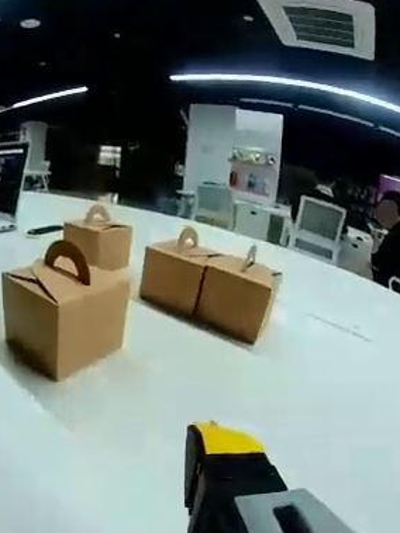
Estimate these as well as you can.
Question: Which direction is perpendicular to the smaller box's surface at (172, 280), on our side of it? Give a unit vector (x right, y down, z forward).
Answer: x=-0.40, y=0.20, z=-0.90

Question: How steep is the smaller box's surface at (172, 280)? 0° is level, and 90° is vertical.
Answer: 90°

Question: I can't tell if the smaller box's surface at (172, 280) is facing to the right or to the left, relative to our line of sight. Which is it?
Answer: left

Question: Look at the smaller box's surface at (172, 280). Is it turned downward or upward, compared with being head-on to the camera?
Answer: down

